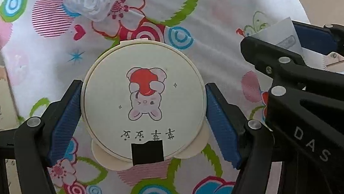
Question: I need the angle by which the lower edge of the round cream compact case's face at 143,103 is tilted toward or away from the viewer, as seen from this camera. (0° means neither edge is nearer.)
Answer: toward the viewer by 1 deg

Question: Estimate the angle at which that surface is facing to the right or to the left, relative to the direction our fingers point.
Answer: to the right by 2 deg

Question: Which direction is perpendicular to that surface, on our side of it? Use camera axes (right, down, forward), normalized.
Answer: (0.19, -0.06, -0.98)

